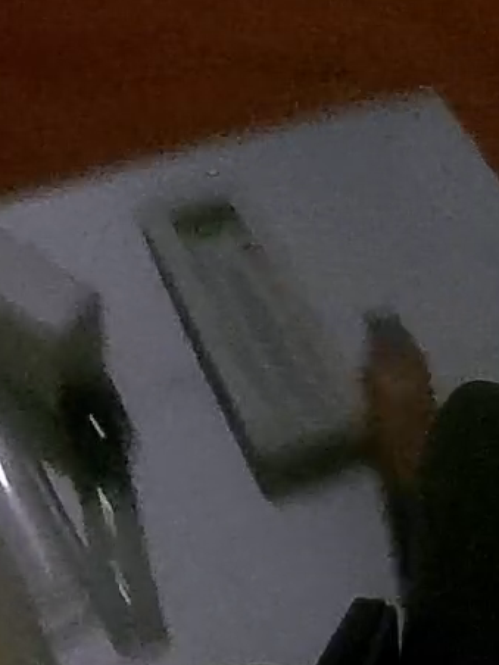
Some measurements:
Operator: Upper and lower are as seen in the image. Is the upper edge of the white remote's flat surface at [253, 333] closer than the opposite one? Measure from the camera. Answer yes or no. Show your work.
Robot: Normal (right, down, forward): x=0.01, y=-0.61, z=-0.79
Result: no
